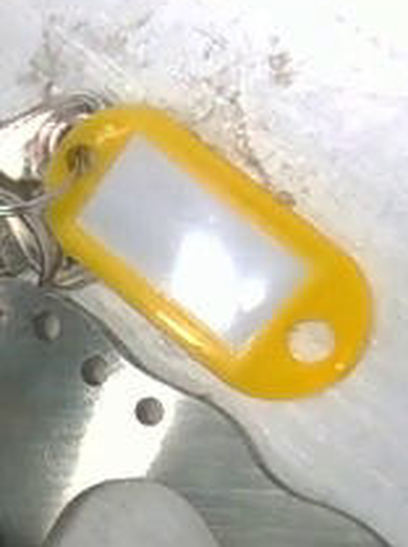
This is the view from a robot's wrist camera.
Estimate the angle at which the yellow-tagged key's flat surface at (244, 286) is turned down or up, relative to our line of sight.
6 degrees down.
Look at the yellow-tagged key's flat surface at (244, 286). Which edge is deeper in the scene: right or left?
The left edge.
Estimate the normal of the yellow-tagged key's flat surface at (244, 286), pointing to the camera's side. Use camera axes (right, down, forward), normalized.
(-0.23, 0.09, -0.97)
